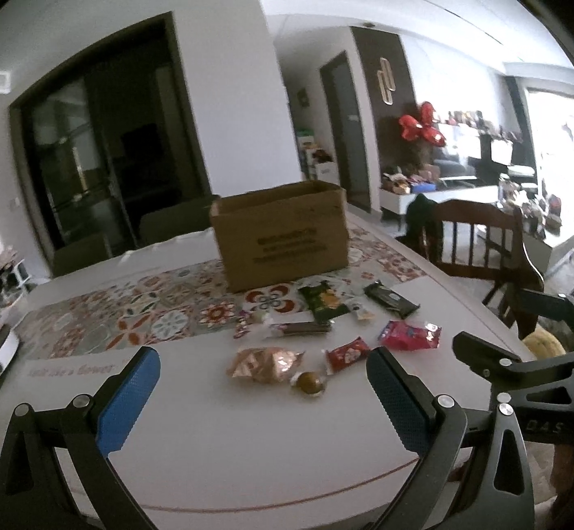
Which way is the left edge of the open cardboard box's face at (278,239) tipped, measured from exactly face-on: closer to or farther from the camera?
Closer to the camera.
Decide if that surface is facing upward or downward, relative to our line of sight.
Downward.
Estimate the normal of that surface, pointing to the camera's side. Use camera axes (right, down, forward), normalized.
[0.19, 0.45, -0.87]
